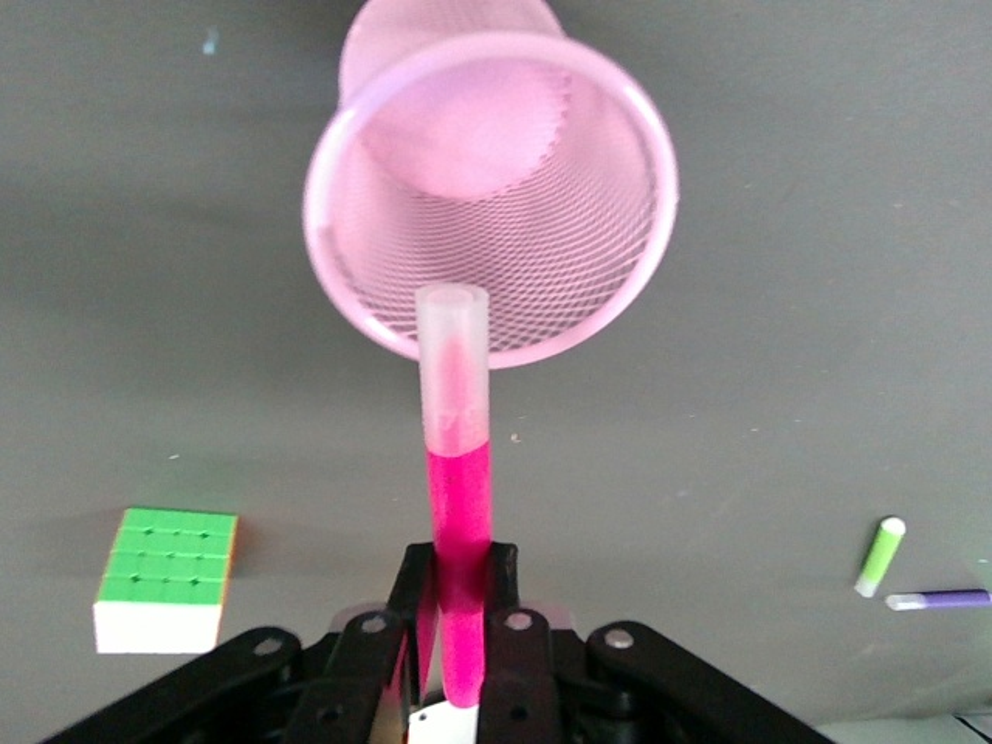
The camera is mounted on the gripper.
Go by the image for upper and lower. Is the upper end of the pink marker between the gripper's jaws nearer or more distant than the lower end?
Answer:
Nearer
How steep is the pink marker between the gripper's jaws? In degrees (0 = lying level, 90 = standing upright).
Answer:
15°
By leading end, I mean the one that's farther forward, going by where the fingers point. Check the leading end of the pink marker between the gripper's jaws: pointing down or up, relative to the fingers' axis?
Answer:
Down
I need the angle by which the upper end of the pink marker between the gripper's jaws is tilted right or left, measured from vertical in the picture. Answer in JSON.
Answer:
{"direction": "left", "degrees": 2}
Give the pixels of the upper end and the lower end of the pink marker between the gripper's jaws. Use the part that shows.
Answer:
(x=450, y=284) and (x=466, y=707)
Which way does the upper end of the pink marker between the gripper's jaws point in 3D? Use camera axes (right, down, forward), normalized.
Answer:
x=0.00, y=-0.88, z=-0.47
